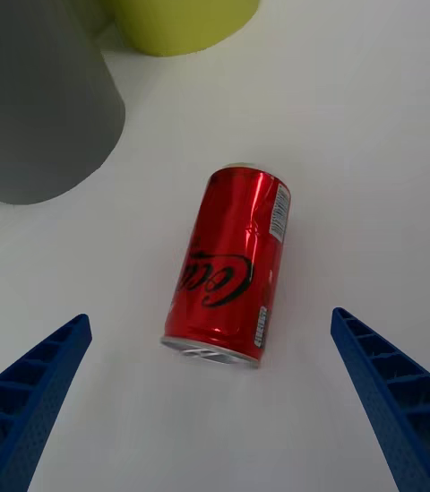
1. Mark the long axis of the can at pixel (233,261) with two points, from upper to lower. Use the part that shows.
(255,166) and (210,361)
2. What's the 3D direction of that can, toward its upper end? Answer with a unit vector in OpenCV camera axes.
x=0.23, y=-0.90, z=0.37
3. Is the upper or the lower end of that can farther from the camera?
the upper end
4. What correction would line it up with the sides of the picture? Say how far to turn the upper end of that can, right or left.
turn it 13° left
